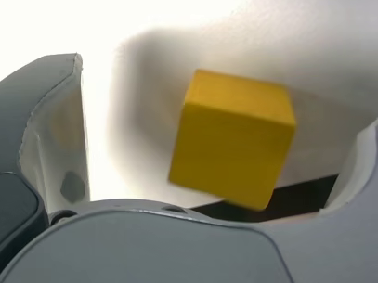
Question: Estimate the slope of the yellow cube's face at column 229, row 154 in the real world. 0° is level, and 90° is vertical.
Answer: 2°

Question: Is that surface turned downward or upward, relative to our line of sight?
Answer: downward

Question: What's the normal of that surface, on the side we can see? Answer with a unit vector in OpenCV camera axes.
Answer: (-0.11, 0.46, -0.88)

